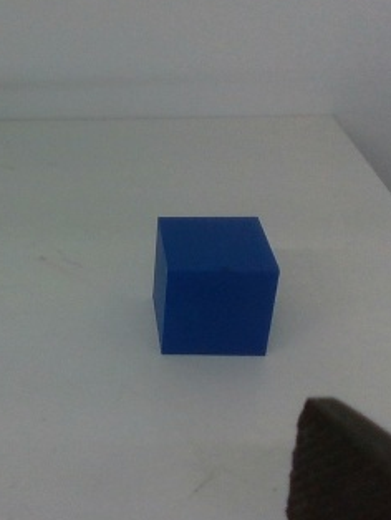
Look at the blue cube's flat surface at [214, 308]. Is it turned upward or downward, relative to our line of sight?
down
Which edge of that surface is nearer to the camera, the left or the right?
left
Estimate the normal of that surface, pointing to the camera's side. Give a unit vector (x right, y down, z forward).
x=0.12, y=0.58, z=-0.81
